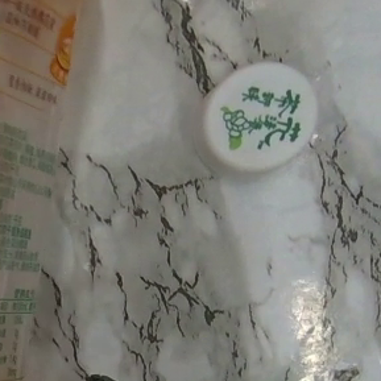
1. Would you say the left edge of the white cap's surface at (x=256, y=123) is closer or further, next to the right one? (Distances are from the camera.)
closer
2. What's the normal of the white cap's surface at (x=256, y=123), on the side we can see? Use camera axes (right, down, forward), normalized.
x=0.17, y=-0.05, z=-0.98
